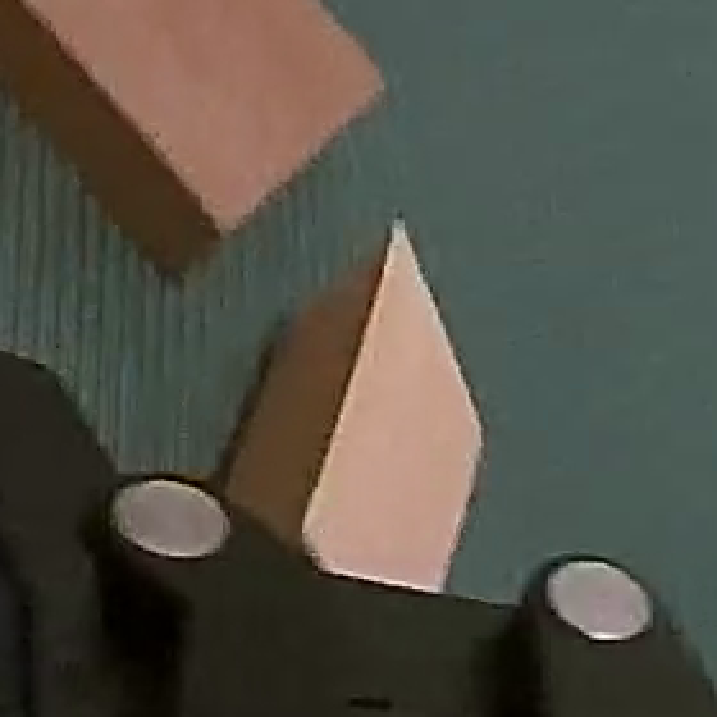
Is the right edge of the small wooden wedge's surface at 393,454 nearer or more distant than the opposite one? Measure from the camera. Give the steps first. Normal (right, down, forward): x=0.92, y=0.04, z=-0.39
Result: more distant
